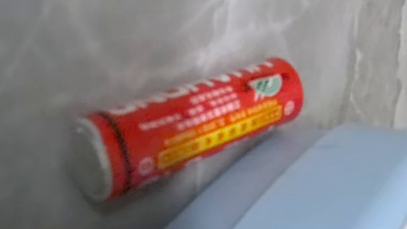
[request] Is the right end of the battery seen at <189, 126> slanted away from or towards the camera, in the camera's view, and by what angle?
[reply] Away by 38°.
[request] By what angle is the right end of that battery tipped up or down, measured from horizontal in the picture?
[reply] Up by 23°.
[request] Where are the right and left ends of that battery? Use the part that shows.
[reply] <301, 80> and <73, 174>
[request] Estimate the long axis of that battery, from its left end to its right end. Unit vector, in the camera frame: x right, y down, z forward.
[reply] x=0.74, y=-0.28, z=0.61
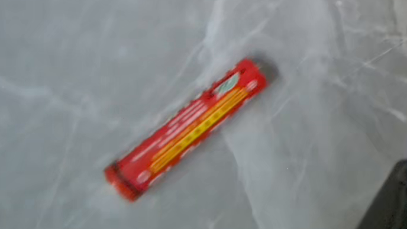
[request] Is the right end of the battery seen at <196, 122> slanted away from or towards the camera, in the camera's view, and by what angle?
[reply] Towards by 1°.
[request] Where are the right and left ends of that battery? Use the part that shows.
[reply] <261, 67> and <115, 190>
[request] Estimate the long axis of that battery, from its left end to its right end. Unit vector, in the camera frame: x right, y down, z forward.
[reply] x=0.75, y=-0.66, z=0.01
